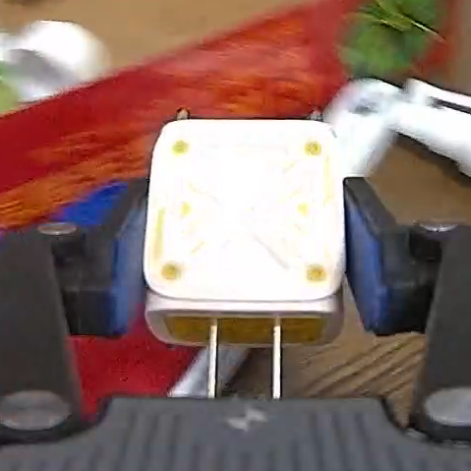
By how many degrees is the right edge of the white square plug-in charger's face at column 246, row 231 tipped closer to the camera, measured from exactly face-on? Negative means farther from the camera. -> 3
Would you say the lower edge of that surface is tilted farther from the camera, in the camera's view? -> no
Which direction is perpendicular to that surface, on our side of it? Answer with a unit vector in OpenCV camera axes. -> [-0.06, -0.42, -0.91]
